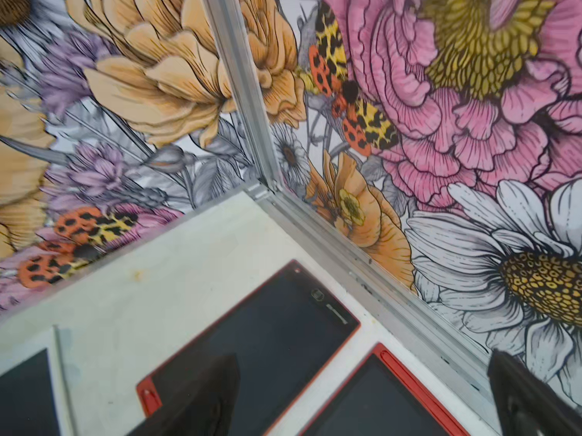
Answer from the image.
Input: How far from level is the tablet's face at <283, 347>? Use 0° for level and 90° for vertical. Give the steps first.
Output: Normal (right, down, forward): x=-0.17, y=-0.68, z=-0.72
Up: x=-0.15, y=-0.70, z=-0.70
Result: 2 degrees
